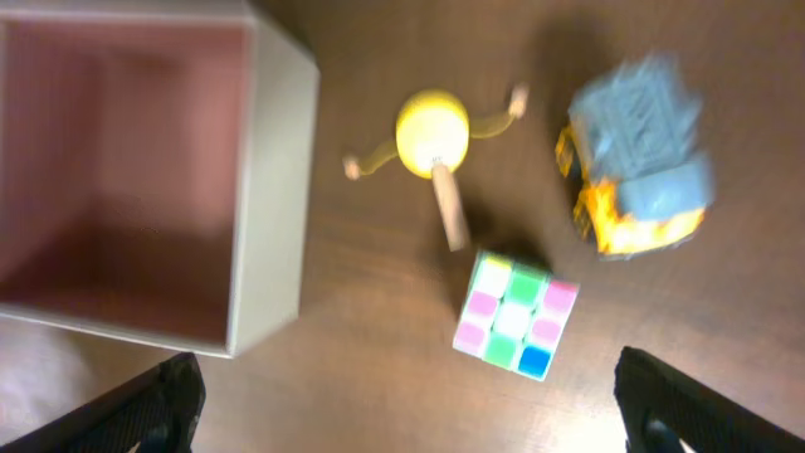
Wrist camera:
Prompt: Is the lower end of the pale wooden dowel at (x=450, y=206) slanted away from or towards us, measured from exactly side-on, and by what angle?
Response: Towards by 4°

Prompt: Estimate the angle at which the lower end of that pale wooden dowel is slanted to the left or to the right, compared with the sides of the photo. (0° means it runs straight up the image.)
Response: Right by 15°

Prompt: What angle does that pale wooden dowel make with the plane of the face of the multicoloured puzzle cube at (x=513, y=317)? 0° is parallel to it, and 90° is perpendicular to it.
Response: 2°

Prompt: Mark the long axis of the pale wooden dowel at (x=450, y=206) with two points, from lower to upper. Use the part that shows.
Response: (x=461, y=249) and (x=438, y=163)

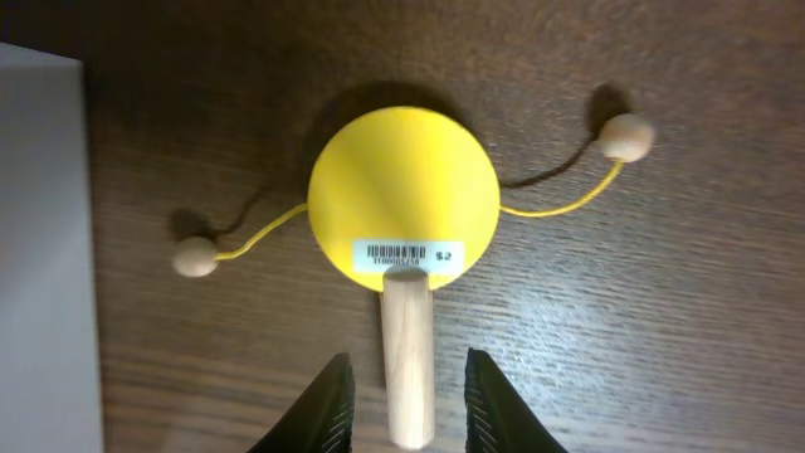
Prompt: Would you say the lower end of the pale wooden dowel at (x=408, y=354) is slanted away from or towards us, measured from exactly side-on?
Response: Away

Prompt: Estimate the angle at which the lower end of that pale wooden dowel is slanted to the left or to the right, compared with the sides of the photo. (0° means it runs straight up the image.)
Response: Right by 1°

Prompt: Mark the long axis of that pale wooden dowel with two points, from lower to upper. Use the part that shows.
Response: (x=411, y=449) and (x=406, y=268)

